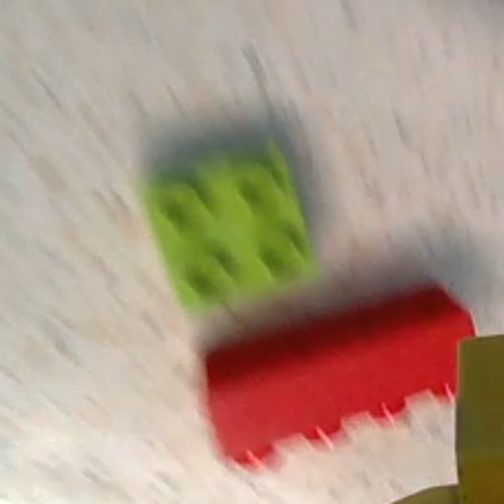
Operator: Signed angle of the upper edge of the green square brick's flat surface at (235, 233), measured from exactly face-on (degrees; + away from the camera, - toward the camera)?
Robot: -9
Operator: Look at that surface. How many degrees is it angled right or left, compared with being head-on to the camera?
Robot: 2 degrees right.
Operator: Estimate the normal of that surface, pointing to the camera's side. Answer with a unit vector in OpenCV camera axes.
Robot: [0.06, 0.17, -0.98]
